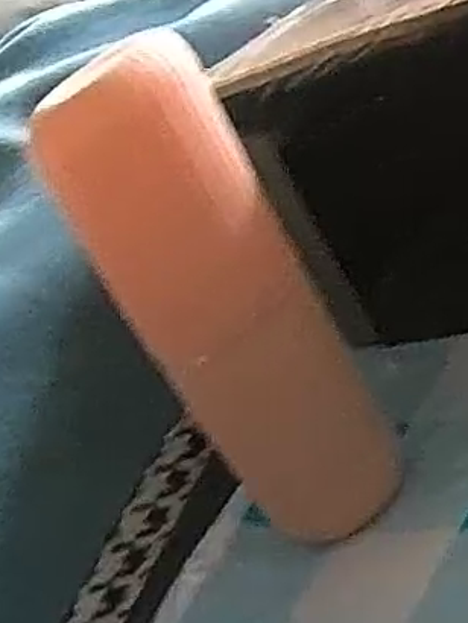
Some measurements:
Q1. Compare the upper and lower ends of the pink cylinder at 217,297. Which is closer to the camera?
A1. The upper end.

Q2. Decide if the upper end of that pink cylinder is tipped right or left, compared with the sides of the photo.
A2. Left.

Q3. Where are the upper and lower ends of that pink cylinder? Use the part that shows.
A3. 89,63 and 363,527

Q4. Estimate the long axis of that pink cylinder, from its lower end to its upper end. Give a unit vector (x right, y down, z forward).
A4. x=-0.51, y=-0.78, z=-0.36

